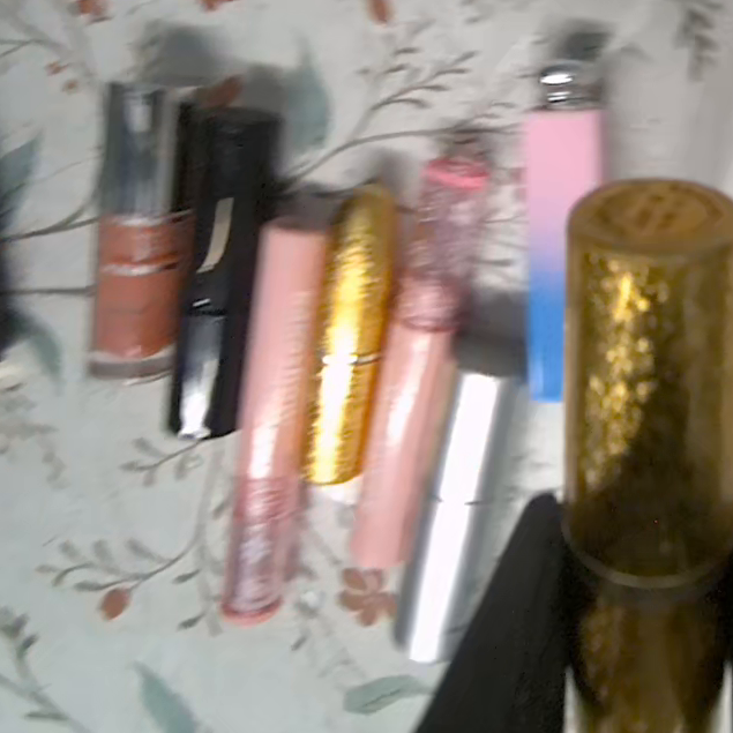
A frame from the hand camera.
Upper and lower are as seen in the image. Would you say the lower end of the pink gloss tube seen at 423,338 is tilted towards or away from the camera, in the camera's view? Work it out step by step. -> Ends: lower 378,569; upper 461,139
Axis, upper to lower (right, down, forward): (-0.14, 0.91, 0.38)
Result: away from the camera
